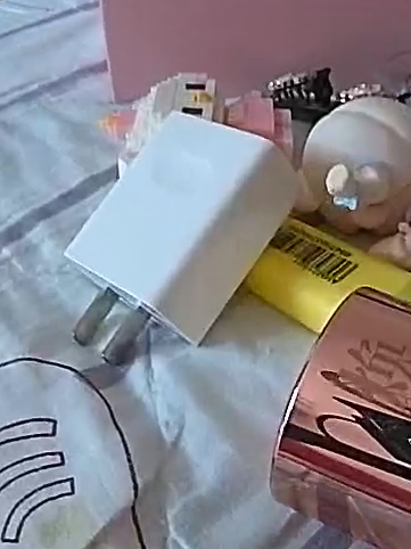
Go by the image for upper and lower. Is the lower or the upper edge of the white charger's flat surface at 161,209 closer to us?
Lower.
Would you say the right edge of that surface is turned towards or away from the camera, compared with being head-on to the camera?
Towards.
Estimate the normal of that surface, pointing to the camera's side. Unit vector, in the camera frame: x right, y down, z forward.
x=-0.43, y=-0.44, z=-0.79
